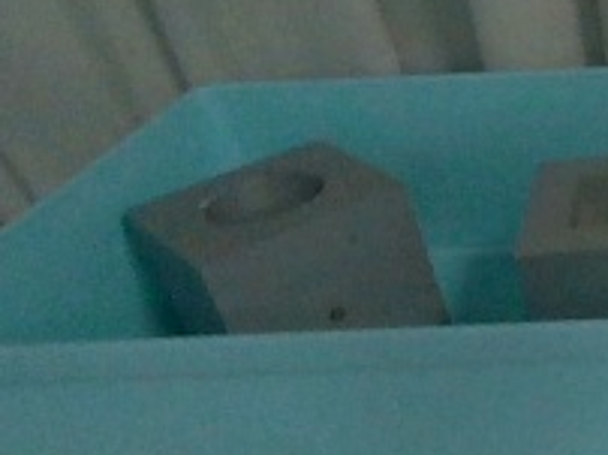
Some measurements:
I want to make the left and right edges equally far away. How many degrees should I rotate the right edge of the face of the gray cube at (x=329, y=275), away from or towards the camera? Turn it towards the camera by 25°
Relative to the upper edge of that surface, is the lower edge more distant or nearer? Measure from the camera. More distant
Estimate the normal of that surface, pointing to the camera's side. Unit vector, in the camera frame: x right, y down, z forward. (0.38, 0.30, -0.88)
